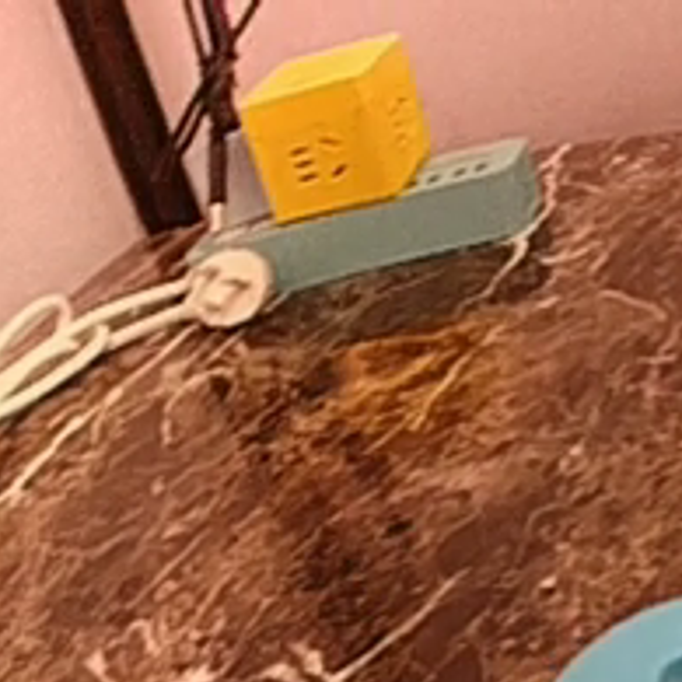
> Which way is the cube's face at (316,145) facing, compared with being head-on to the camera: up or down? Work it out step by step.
Normal (right, down, forward): (-0.24, 0.49, -0.84)
Result: Down.
